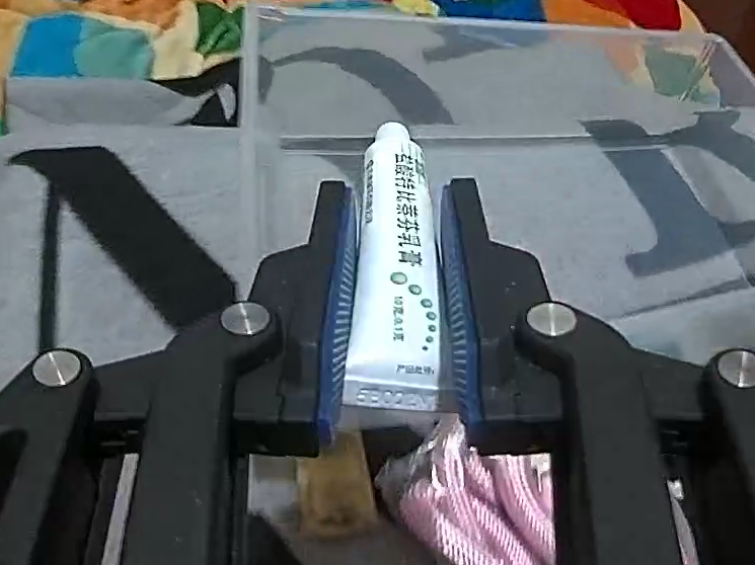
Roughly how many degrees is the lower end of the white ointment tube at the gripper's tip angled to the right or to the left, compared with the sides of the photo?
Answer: 1° right
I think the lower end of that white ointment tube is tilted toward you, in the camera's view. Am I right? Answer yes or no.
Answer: Yes
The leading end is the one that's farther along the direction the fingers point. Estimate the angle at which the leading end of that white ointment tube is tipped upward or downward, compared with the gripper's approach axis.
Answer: 8° up
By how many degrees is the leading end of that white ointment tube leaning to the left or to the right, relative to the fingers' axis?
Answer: 0°
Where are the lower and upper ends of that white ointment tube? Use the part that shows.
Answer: (398, 413) and (394, 122)
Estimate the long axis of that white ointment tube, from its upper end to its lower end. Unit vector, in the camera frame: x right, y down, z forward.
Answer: (-0.01, 0.72, -0.70)
